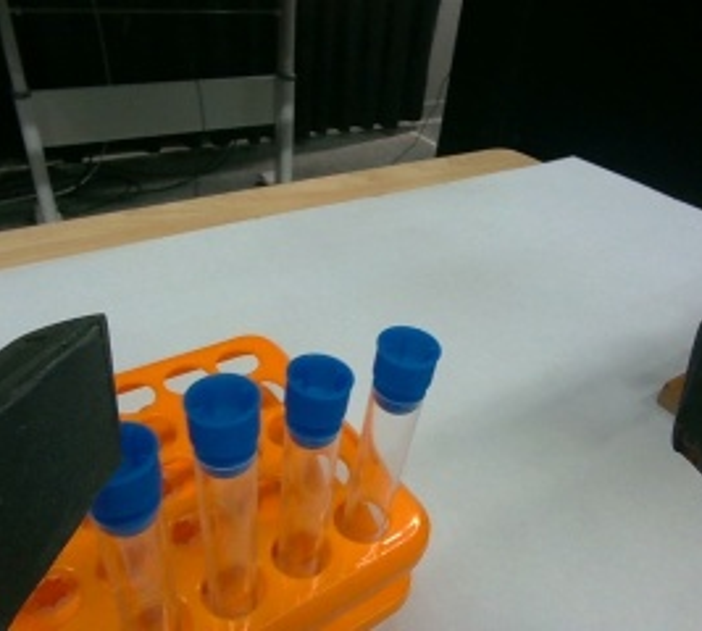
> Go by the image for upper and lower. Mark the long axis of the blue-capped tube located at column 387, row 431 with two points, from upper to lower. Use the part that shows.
column 414, row 328 and column 358, row 540
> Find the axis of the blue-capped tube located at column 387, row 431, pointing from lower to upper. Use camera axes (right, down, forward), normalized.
(0.14, -0.80, -0.58)
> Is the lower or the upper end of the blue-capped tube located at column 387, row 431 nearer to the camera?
the upper end
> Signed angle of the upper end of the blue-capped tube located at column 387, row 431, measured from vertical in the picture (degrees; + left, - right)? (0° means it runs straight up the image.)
-15
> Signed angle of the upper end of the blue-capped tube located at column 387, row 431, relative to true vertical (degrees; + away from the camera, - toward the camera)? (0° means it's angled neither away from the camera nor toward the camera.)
0
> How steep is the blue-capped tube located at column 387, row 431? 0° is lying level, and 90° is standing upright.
87 degrees
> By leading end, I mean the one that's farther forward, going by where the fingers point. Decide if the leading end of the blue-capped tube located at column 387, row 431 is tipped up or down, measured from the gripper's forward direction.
down
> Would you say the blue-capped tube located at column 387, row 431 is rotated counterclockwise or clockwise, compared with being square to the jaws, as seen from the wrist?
clockwise
